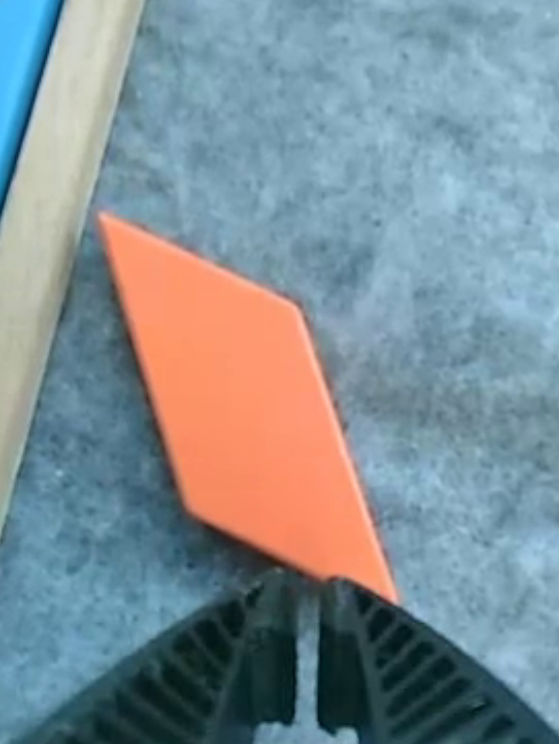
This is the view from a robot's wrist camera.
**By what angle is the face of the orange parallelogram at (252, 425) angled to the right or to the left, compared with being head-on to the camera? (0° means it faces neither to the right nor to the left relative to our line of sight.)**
2 degrees left

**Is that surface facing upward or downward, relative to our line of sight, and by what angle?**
7 degrees up

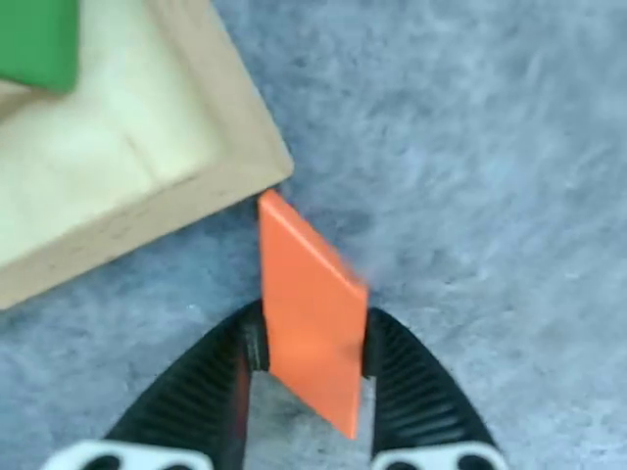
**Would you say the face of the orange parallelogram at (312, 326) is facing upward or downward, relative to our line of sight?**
down

